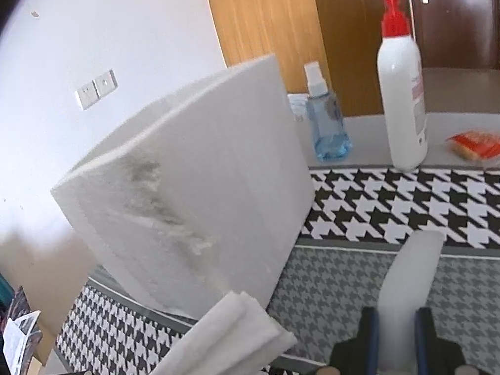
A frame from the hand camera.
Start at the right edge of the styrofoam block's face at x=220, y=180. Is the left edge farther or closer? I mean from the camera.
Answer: Closer.
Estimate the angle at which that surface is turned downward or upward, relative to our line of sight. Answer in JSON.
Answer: {"direction": "up", "degrees": 4}
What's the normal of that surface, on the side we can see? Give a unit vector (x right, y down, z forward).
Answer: x=0.78, y=-0.03, z=-0.62
